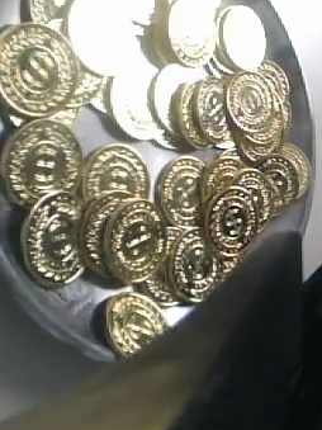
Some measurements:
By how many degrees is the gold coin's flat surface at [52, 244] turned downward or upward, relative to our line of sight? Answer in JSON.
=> {"direction": "up", "degrees": 5}
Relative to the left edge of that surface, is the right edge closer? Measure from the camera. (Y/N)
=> N
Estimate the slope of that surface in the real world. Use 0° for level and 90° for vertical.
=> 11 degrees
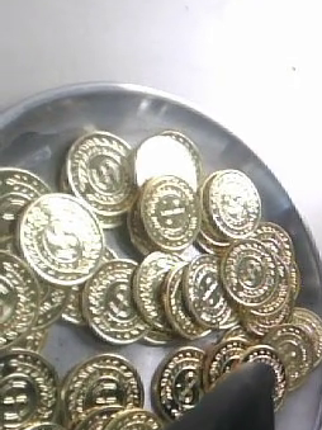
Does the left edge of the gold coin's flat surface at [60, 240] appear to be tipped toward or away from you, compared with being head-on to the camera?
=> toward
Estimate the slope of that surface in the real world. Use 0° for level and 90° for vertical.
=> 4 degrees
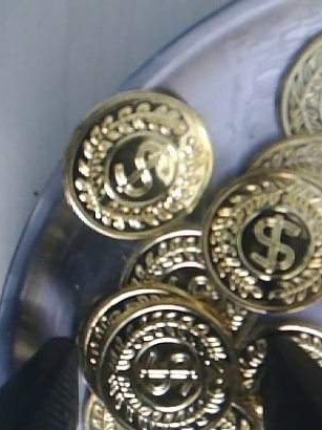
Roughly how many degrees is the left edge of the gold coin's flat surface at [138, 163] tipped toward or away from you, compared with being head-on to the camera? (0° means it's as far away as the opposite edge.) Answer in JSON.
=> {"direction": "toward", "degrees": 11}
